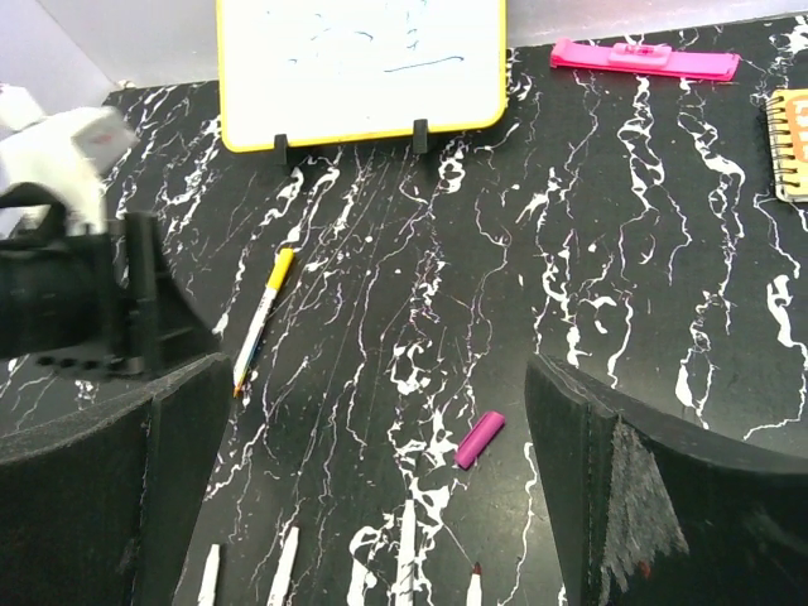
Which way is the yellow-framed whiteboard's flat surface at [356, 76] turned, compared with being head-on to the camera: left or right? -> left
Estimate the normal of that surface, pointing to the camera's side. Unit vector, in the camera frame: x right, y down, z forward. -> (-0.31, 0.02, -0.95)
